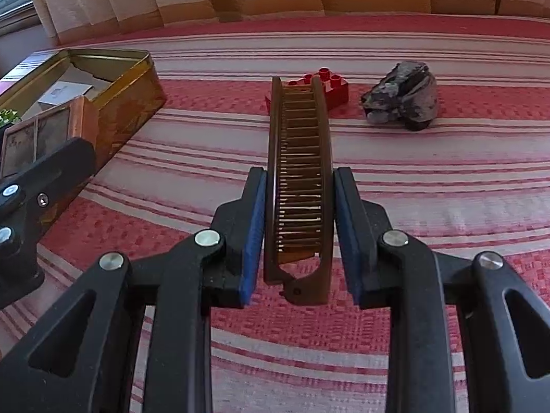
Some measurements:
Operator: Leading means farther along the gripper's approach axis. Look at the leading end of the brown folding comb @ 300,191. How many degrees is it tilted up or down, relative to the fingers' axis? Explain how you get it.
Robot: Ends: upper 300,77; lower 299,305
Axis, lower to upper (right, down, forward): [0.05, -0.94, 0.34]
Fingers: [0.06, -0.57, 0.82]
Result: 35° up
